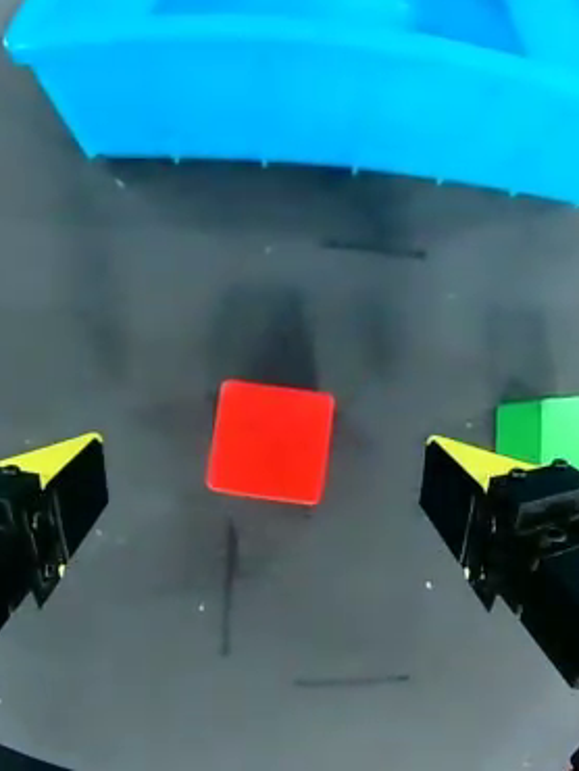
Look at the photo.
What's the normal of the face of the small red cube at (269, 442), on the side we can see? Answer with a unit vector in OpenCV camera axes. x=0.04, y=-0.07, z=-1.00
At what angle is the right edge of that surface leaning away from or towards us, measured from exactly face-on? 0°
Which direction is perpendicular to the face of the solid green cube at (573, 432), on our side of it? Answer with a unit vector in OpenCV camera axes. x=0.04, y=-0.08, z=-1.00
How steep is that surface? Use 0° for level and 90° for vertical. 1°
